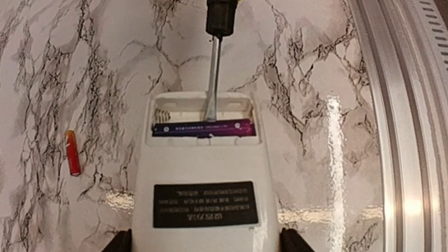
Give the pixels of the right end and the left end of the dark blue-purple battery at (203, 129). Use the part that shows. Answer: (255, 128) and (152, 130)
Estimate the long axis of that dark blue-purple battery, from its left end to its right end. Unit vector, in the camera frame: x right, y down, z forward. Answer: (1.00, -0.02, 0.09)
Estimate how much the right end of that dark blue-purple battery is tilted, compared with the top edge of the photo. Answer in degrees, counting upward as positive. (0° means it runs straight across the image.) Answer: 1
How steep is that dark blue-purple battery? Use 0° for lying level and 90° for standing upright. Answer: 10°
